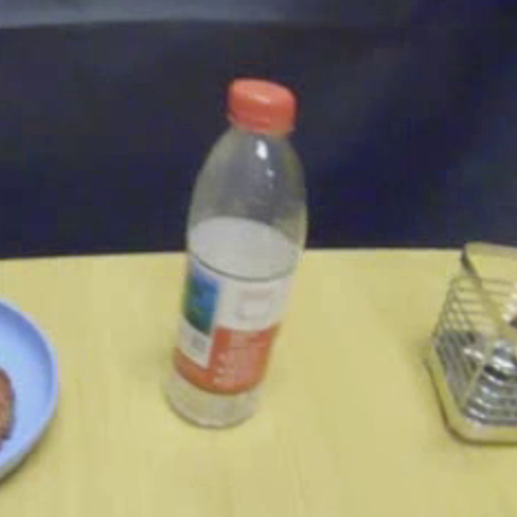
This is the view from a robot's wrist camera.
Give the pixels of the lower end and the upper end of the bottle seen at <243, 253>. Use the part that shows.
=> <206, 427> and <257, 78>
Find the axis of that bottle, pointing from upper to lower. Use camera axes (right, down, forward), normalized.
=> x=-0.16, y=0.90, z=0.40
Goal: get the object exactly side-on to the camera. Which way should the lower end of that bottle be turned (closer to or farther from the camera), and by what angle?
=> Turn it 25° closer to the camera
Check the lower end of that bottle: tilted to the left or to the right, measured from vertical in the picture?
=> Left
